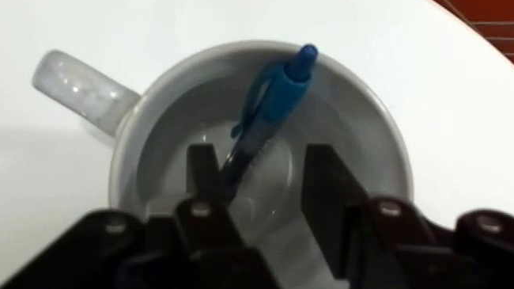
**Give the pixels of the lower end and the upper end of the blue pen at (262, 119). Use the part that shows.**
(218, 194) and (308, 42)

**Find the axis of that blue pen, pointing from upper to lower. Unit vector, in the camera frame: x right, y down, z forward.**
x=-0.33, y=0.53, z=0.78

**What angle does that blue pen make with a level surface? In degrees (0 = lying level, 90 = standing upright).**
58 deg

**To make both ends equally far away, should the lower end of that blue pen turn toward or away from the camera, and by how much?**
turn it 50 deg toward the camera

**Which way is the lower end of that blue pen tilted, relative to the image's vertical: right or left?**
left

